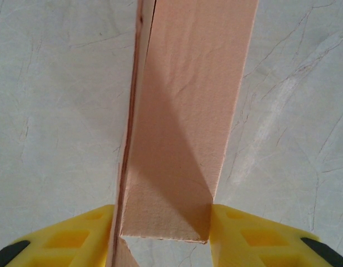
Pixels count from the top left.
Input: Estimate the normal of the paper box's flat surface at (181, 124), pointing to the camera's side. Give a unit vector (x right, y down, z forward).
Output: x=0.17, y=0.15, z=-0.97
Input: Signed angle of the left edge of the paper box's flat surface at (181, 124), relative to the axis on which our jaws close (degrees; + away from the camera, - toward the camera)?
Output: -8
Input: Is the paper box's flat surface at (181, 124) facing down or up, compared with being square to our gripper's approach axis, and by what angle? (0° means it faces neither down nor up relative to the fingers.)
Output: up by 17°
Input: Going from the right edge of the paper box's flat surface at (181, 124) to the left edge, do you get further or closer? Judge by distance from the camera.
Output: closer
